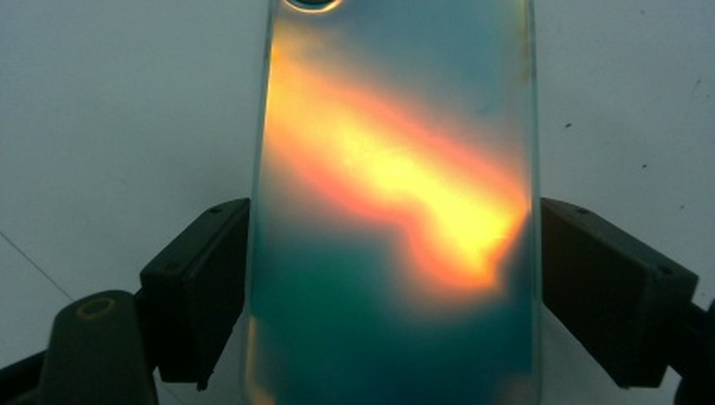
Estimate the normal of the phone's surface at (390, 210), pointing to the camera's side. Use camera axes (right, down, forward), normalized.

(-0.04, -0.17, -0.99)

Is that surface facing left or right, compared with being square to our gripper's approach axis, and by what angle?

3° left.

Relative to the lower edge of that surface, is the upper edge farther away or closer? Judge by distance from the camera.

Farther away.

